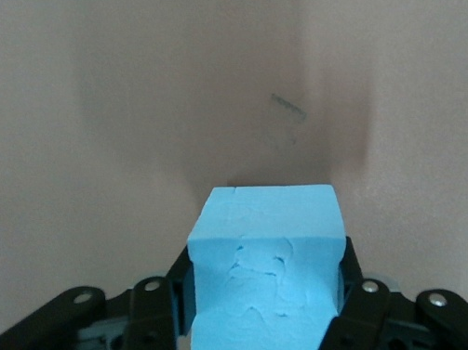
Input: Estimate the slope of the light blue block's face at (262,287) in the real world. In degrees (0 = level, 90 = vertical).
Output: 9°
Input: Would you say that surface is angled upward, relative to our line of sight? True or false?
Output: False
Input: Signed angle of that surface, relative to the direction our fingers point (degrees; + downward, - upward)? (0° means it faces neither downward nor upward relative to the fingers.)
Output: 0
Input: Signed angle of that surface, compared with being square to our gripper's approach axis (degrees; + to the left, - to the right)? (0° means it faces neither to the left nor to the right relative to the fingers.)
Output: -2
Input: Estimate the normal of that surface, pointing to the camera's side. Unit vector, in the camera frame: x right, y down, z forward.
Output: [-0.13, 0.21, -0.97]
